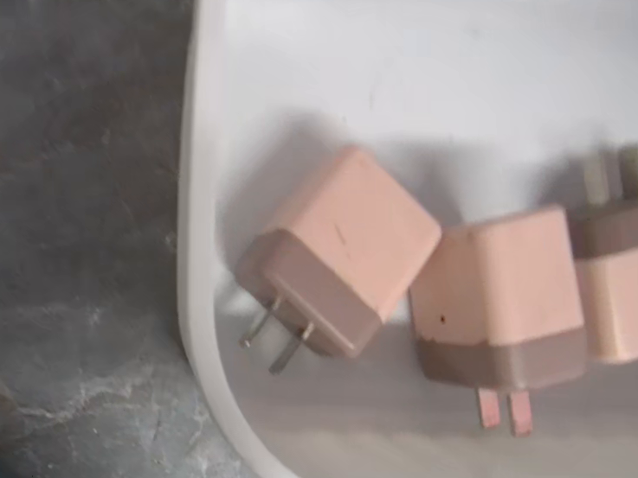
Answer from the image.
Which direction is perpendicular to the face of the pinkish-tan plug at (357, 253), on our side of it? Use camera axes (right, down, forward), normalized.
[0.41, -0.17, -0.89]
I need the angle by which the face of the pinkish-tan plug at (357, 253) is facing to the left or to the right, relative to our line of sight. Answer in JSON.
{"direction": "right", "degrees": 28}
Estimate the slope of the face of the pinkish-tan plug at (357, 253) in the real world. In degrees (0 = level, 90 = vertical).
4 degrees
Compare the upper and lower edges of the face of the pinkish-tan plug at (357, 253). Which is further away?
upper
